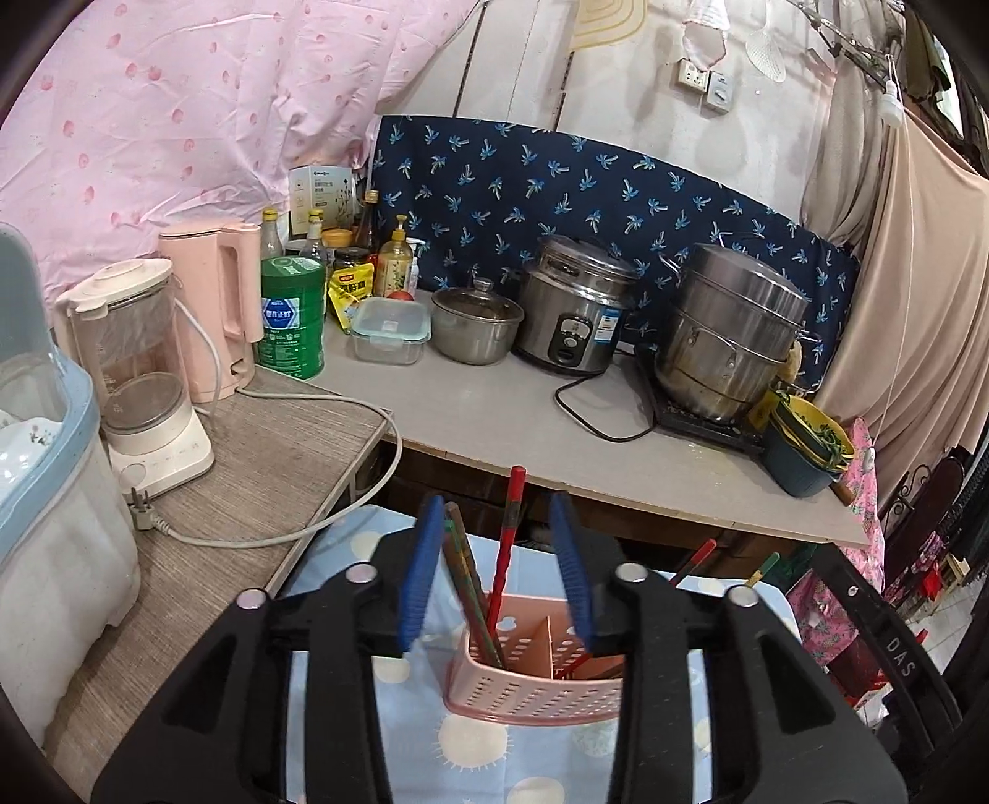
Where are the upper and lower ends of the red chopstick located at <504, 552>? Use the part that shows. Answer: <520, 466> and <488, 637>
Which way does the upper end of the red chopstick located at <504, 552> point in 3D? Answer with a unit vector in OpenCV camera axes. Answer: x=0.14, y=-0.98, z=-0.15
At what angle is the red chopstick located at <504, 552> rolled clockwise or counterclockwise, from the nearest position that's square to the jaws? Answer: 8 degrees clockwise
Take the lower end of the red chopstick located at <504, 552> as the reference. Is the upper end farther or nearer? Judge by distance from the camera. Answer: Nearer
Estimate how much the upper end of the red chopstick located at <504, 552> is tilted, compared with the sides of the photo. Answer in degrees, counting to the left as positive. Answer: -11
